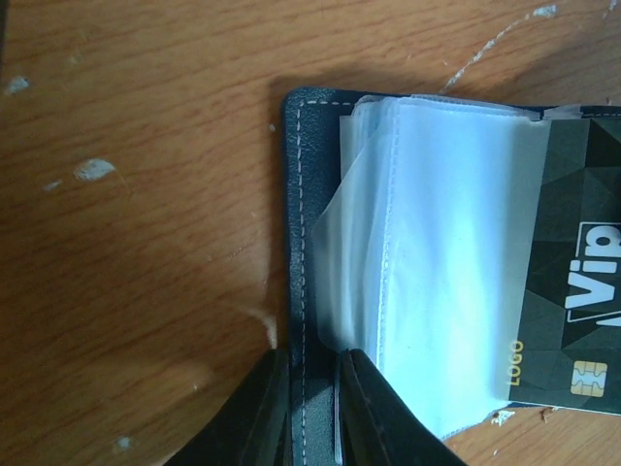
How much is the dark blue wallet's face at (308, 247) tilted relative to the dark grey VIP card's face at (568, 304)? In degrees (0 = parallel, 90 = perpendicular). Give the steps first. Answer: Normal (right, down, forward): (0.18, 0.19, -0.97)
Other normal: (-0.30, 0.20, -0.93)
Result: 28°
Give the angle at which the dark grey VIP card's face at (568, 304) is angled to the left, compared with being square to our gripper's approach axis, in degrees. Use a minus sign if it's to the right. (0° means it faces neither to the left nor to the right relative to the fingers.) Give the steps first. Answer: Normal (right, down, forward): (-0.30, 0.20, -0.93)
Fingers: (0.00, -0.42, 0.91)
Result: 18
